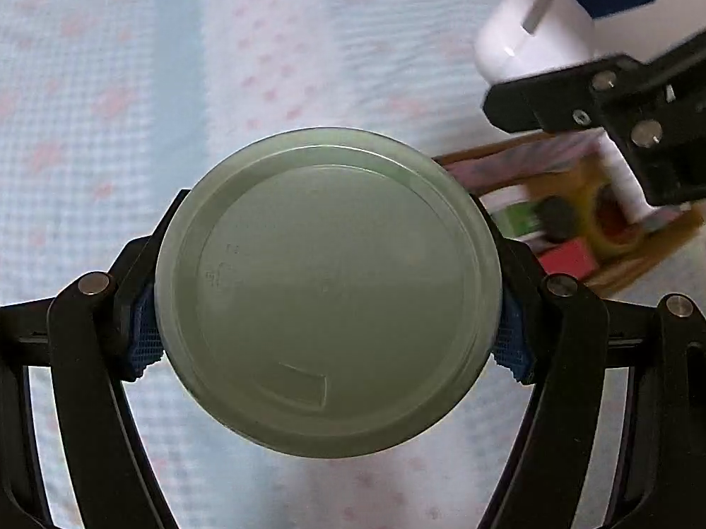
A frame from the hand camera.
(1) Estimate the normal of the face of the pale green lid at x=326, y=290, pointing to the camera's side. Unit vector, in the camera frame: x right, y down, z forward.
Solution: [0.07, -0.04, -1.00]
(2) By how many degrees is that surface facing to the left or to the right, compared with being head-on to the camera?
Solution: Right by 1°.
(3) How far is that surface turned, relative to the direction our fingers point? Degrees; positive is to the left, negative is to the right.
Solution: 0
